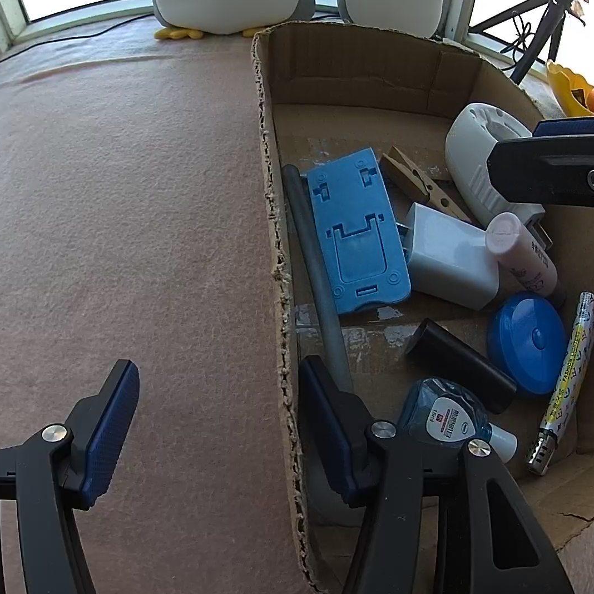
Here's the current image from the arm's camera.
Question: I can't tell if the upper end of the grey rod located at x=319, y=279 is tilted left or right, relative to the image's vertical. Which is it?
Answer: left

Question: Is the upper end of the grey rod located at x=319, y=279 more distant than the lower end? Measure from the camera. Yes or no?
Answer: yes

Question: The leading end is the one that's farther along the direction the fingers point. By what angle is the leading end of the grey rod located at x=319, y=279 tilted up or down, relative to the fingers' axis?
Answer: 43° up

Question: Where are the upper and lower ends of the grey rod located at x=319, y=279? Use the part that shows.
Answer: x=286, y=165 and x=343, y=394

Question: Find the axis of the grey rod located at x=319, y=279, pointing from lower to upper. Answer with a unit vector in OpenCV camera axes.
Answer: x=-0.18, y=-0.88, z=0.44

